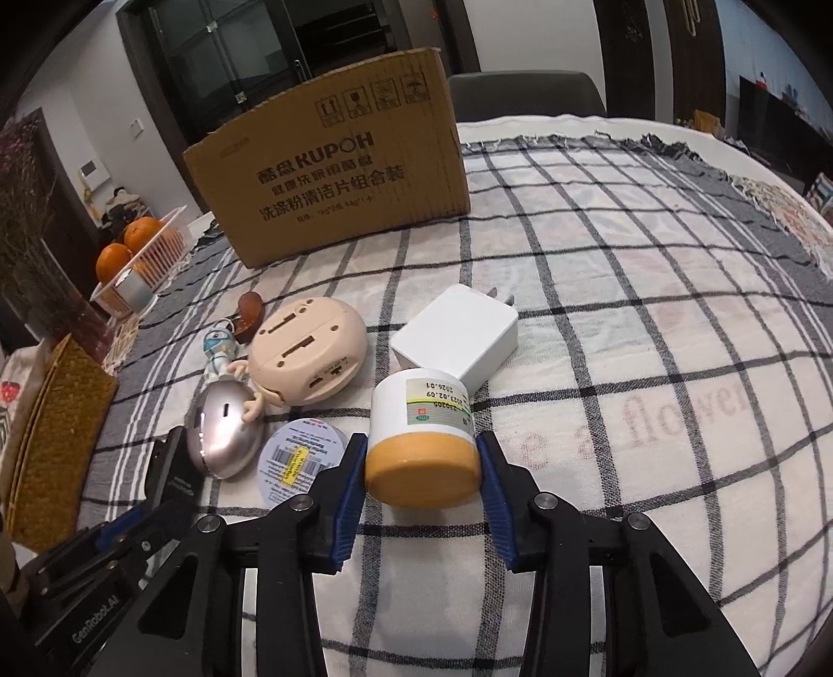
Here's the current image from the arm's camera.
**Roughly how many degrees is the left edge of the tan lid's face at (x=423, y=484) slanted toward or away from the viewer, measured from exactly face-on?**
toward by 4°

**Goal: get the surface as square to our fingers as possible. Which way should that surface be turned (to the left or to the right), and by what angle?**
turn it left by 2°

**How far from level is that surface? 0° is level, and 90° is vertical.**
78°

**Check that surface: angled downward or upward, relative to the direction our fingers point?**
down

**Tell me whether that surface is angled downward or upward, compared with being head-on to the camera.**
down

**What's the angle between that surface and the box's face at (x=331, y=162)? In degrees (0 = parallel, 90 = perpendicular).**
14°

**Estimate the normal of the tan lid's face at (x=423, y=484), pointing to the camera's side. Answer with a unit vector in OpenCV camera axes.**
x=0.01, y=0.59, z=-0.81

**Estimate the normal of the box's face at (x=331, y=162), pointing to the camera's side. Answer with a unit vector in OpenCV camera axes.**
x=-0.02, y=0.76, z=-0.65

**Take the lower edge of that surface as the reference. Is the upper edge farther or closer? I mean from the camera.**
closer

